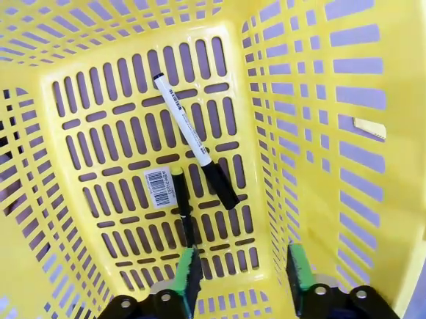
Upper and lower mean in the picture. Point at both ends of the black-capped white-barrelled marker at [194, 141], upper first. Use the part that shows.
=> [156, 75] and [233, 207]
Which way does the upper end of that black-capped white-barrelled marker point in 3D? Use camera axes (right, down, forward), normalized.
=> x=-0.49, y=-0.84, z=-0.24
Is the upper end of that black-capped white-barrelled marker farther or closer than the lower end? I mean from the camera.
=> closer
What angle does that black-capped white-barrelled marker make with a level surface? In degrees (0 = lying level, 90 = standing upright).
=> 3°
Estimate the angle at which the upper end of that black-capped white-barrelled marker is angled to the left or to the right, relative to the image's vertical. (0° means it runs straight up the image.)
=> 30° left
